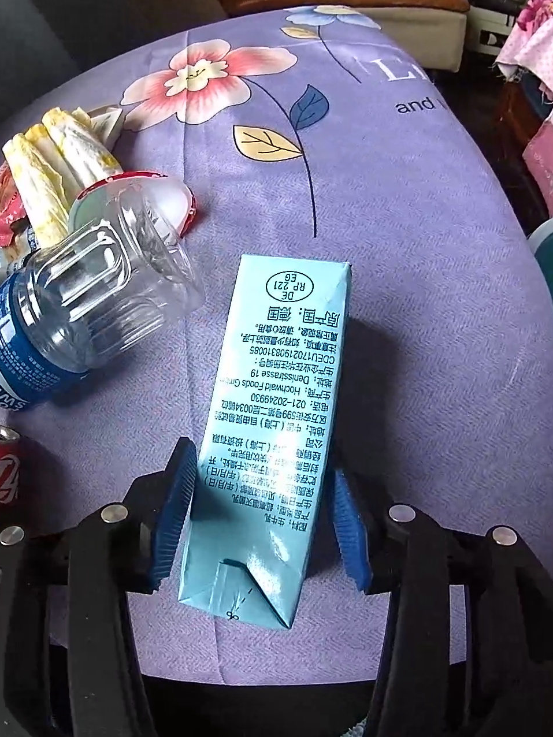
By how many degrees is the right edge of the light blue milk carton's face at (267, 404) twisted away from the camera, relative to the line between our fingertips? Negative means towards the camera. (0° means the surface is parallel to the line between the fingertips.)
-12
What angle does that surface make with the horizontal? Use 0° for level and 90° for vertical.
3°
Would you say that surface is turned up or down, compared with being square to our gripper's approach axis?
Up
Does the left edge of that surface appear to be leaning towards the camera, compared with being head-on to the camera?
No
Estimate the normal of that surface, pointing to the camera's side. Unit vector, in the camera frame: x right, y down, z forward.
x=-0.15, y=-0.19, z=-0.97
